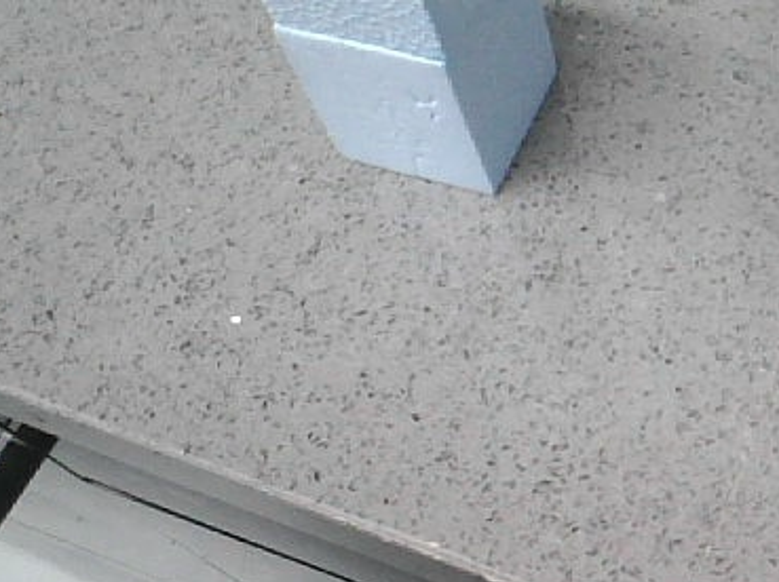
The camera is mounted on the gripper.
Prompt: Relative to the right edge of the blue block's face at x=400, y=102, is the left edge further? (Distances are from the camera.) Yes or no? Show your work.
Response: Normal (right, down, forward): (-0.44, 0.80, -0.40)
Result: Yes.

